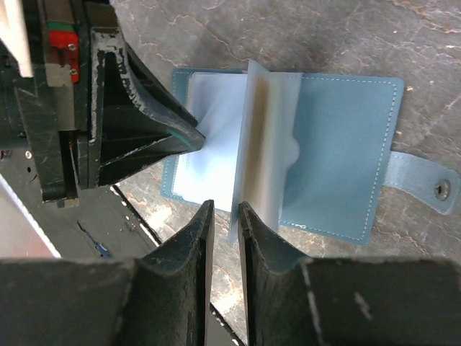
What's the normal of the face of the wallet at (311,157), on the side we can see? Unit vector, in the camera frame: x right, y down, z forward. [-0.29, 0.17, -0.94]
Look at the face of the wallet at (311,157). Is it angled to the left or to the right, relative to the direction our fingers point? to the left
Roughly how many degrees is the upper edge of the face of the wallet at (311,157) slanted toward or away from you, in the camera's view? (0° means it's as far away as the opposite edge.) 7 degrees toward me
